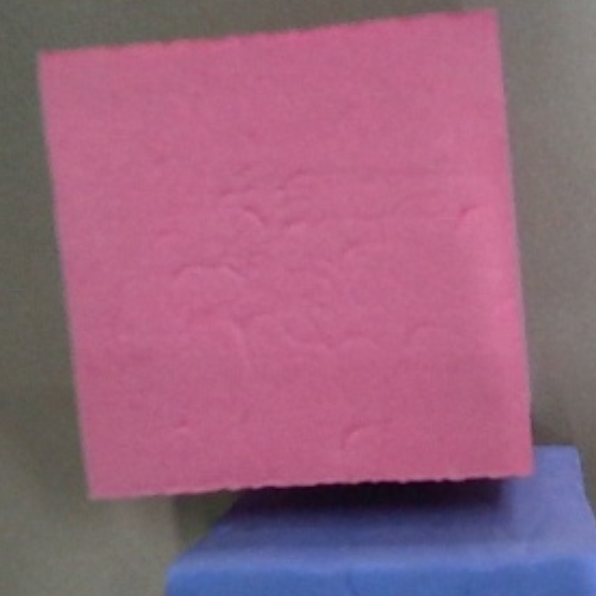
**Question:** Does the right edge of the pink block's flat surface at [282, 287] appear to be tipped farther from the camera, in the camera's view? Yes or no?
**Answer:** No

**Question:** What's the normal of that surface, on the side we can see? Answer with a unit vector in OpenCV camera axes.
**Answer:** (-0.24, 0.05, -0.97)

